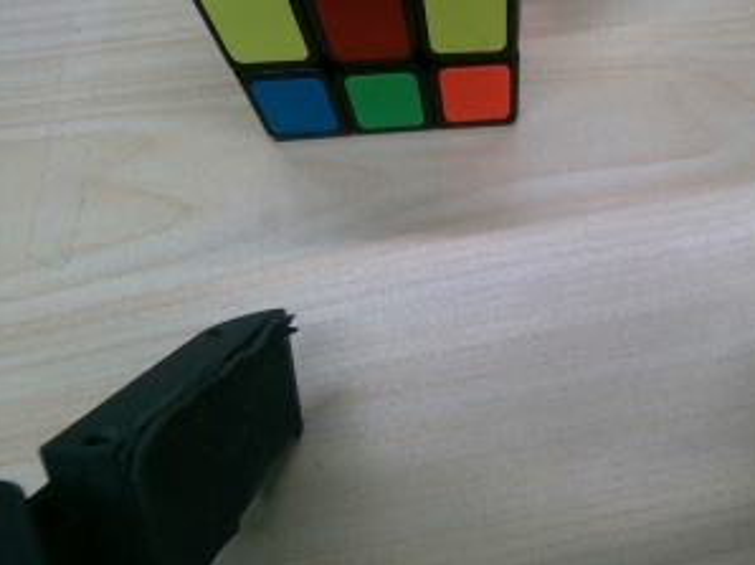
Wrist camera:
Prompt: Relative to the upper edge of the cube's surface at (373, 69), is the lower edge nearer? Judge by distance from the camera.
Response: No

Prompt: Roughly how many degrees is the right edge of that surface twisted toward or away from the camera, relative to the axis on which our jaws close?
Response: Away by 5 degrees

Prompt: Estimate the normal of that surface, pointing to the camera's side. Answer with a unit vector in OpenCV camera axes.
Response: x=-0.02, y=0.89, z=-0.46

